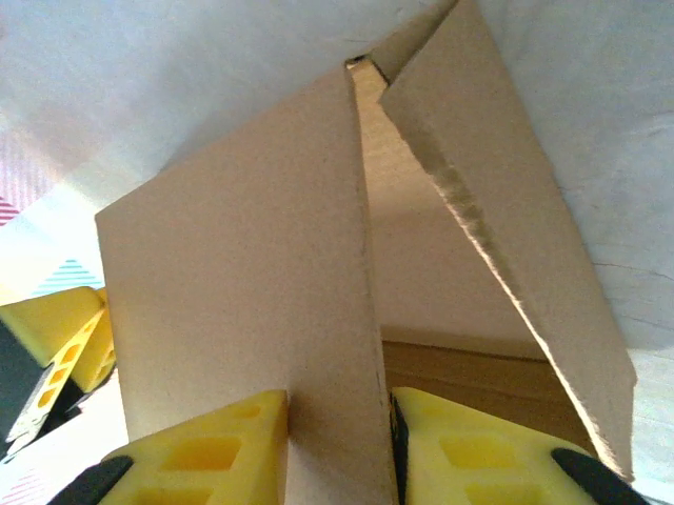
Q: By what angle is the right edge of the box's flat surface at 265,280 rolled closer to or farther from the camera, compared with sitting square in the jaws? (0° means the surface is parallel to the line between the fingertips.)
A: closer to the camera by 48°
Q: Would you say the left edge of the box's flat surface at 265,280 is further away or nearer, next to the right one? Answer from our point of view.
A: further away
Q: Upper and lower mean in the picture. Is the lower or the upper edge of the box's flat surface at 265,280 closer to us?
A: the upper edge
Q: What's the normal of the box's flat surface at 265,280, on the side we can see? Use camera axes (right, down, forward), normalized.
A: (-0.74, 0.09, -0.67)
